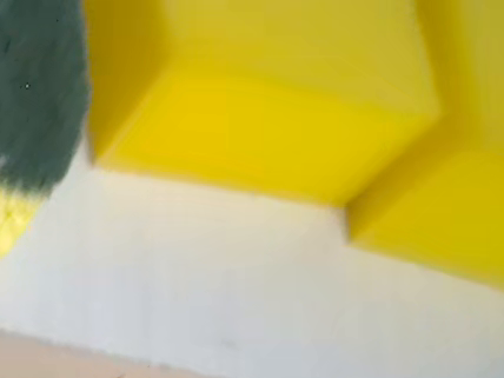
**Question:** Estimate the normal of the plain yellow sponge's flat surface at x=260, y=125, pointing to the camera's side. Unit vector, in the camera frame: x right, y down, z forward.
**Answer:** [0.25, 0.72, -0.65]

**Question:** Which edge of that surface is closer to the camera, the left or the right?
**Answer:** left

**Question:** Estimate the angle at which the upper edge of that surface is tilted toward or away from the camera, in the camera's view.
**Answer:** toward by 45 deg

